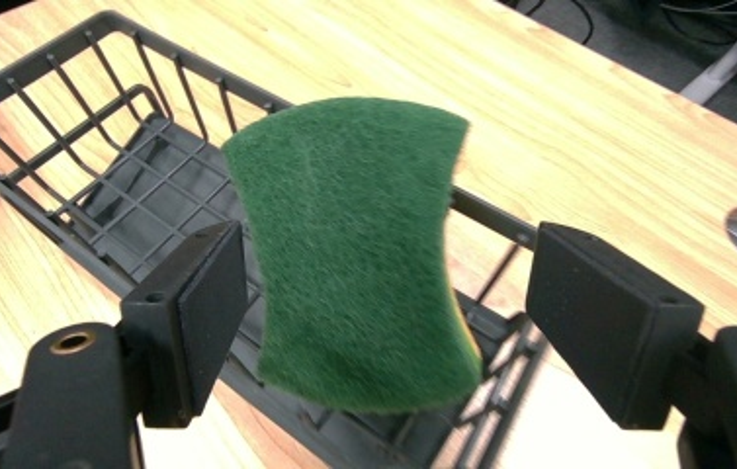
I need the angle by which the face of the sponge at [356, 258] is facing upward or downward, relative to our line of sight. 14 deg down.
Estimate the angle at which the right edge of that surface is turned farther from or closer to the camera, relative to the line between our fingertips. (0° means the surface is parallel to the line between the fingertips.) 12 deg closer.
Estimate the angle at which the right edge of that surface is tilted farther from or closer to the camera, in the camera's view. 12 deg closer.
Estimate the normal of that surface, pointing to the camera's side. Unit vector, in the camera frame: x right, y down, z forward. x=-0.17, y=0.18, z=-0.97
